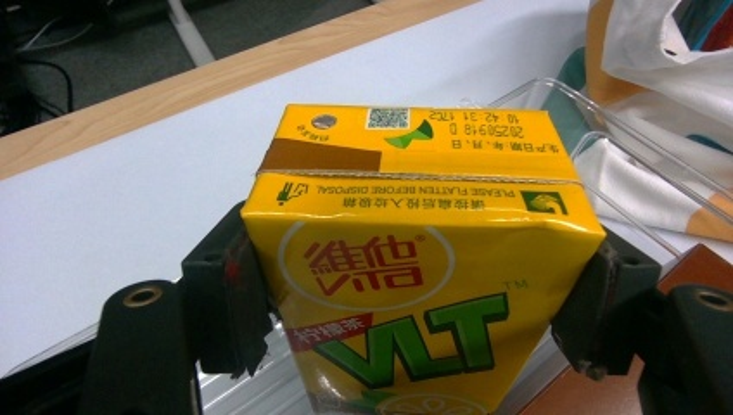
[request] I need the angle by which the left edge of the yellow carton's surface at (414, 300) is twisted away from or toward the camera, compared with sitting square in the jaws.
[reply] 4° away
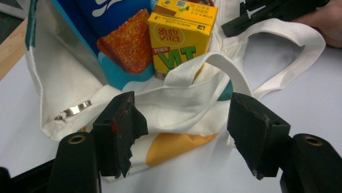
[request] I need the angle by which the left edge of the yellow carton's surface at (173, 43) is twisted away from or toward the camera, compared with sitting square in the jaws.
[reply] 18° away
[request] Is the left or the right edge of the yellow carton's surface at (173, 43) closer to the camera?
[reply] right
